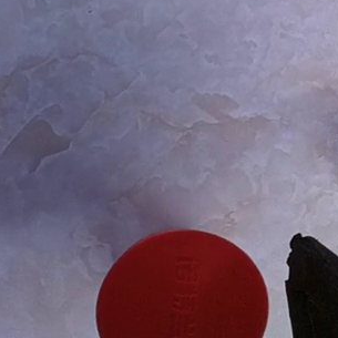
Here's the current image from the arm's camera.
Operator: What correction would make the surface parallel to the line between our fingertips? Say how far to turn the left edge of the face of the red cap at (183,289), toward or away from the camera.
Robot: Turn it toward the camera by 5 degrees
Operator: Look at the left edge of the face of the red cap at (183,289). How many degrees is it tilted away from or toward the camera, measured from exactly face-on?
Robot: Toward by 3 degrees
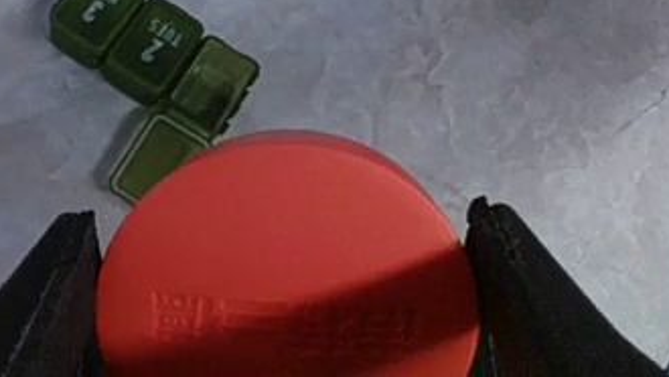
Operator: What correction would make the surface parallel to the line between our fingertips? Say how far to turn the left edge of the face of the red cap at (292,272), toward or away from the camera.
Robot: 0 degrees
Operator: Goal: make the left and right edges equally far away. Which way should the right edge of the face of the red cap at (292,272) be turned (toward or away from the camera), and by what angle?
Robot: Turn it toward the camera by 1 degree
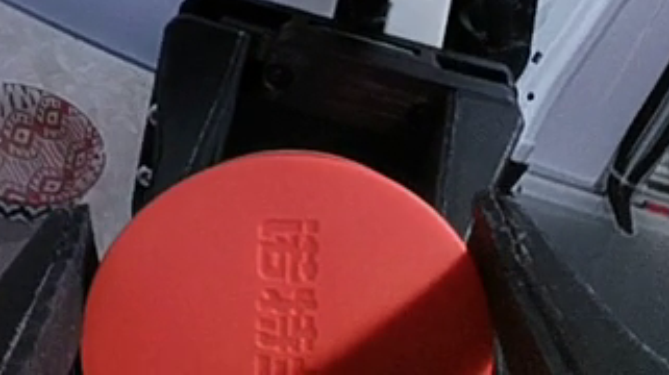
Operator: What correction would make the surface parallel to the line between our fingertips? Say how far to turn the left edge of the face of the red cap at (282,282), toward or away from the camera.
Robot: Turn it away from the camera by 1 degree
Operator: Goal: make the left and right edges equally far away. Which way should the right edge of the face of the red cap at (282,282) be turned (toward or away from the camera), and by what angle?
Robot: Turn it toward the camera by 1 degree
